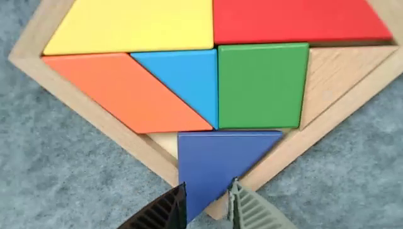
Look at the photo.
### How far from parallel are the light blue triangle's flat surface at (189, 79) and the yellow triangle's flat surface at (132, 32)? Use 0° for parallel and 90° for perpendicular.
3 degrees

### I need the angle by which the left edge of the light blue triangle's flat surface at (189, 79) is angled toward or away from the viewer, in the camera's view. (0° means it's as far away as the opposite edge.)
Away from the viewer by 4 degrees

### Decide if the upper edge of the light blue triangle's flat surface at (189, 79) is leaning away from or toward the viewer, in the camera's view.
Toward the viewer

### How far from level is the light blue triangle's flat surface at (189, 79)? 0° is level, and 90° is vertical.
2 degrees

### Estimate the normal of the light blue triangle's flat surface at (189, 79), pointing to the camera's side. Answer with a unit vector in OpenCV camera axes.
[-0.03, 0.35, -0.94]

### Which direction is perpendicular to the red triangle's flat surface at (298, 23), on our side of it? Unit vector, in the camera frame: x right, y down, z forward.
[-0.01, 0.32, -0.95]

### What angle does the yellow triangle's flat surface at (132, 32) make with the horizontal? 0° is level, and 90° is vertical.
1 degree

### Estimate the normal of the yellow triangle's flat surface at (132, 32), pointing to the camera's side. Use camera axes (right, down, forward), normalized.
[-0.03, 0.29, -0.96]

